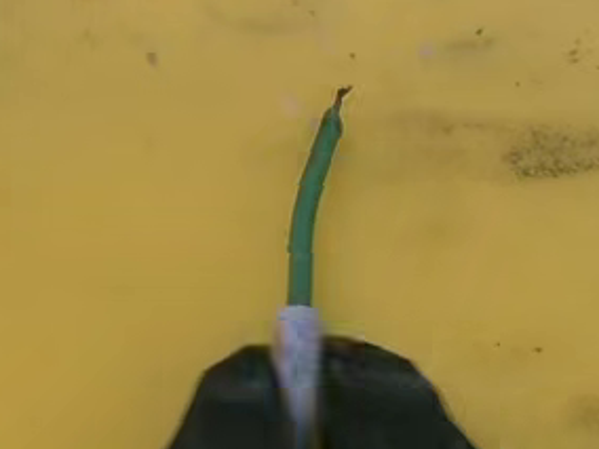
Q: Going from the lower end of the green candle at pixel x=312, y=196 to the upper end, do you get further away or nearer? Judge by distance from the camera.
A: Further away.
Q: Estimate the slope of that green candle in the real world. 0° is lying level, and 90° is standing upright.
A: 2°.
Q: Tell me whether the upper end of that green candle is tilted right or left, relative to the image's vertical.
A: Right.
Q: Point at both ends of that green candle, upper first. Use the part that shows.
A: x=337, y=85 and x=288, y=304
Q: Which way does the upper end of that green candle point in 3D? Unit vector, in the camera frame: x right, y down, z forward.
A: x=0.18, y=-0.80, z=0.57
